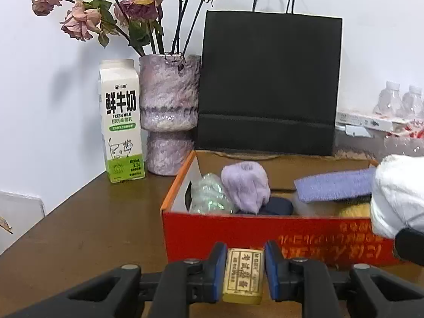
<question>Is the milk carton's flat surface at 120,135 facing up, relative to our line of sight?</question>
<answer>no</answer>
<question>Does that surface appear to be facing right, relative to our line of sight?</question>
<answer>yes</answer>
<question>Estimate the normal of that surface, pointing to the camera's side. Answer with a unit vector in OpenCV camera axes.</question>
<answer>x=0.45, y=0.25, z=-0.86</answer>
